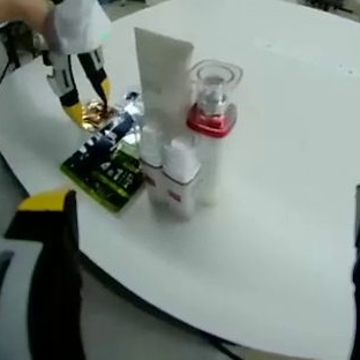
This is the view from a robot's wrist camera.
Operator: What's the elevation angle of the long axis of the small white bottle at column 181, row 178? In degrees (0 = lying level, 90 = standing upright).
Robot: 83°
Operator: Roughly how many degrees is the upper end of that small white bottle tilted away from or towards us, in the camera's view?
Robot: 52° towards
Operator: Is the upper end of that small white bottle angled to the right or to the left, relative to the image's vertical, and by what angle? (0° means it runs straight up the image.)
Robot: 3° left
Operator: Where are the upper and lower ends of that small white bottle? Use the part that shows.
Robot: column 179, row 137 and column 183, row 218
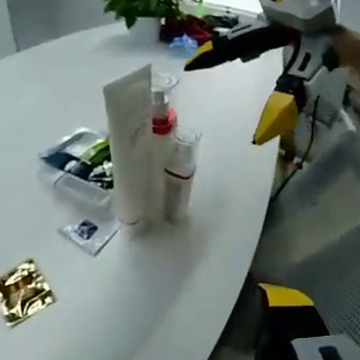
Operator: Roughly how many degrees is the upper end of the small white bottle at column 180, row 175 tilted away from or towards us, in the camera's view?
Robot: 43° towards
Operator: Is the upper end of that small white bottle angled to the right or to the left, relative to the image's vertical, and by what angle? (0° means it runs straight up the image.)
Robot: 9° right
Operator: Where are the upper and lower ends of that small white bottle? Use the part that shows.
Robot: column 186, row 129 and column 172, row 222
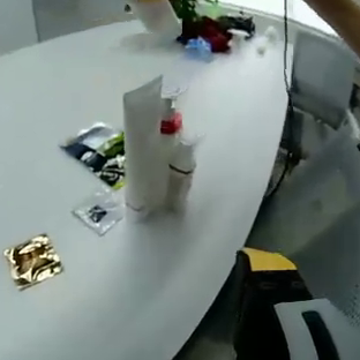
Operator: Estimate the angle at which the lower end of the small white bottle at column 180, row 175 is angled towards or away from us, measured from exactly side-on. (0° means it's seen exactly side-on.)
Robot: 43° away
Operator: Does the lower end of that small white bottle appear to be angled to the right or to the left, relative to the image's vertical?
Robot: left
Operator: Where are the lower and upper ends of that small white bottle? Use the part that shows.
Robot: column 174, row 210 and column 185, row 139
